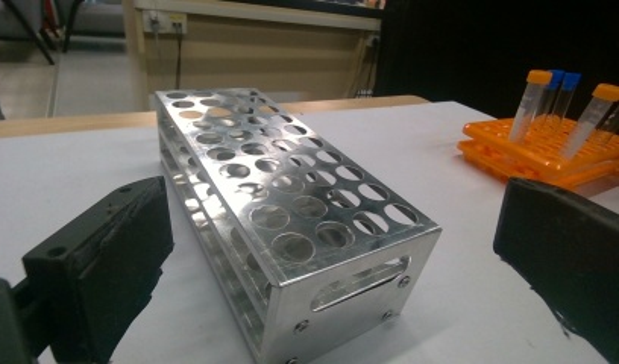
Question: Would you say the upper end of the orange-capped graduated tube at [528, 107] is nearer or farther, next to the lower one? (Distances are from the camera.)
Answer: Nearer

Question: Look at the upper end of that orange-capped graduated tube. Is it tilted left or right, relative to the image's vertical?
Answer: Right

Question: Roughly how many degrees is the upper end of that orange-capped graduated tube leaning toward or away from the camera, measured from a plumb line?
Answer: 0 degrees

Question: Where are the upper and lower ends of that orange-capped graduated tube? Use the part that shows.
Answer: [542, 70] and [514, 141]

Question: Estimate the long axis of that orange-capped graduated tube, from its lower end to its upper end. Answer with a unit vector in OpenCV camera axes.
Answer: [0.07, -0.88, -0.47]

